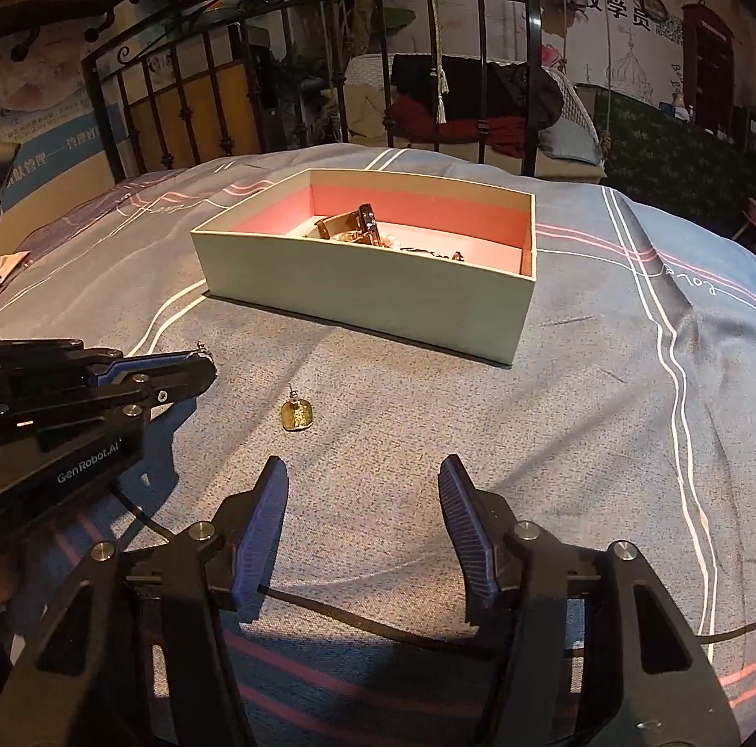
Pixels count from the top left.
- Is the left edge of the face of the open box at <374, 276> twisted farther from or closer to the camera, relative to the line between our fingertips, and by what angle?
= Farther by 24 deg.
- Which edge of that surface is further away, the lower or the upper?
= Lower.
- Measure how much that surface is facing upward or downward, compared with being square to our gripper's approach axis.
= Down by 30 deg.
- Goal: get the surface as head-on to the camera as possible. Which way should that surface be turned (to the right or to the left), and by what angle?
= Turn it right by 25 deg.
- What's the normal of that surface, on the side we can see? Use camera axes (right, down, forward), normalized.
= (-0.38, 0.65, -0.66)
